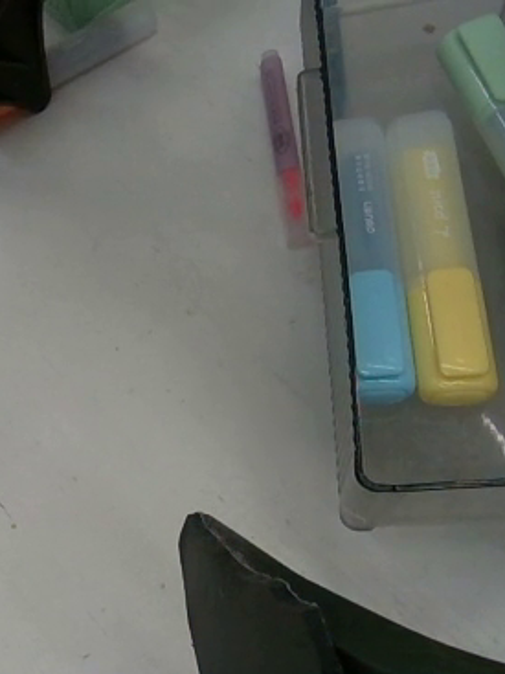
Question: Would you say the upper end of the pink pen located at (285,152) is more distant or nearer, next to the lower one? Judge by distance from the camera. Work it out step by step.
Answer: Ends: upper (269,51); lower (300,247)
Axis, lower to upper (right, down, forward): (-0.13, -0.89, 0.44)
Result: More distant.

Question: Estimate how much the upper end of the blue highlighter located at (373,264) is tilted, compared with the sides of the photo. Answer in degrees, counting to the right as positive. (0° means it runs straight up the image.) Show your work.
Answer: Ends: upper (357,115); lower (387,404)
Result: -6

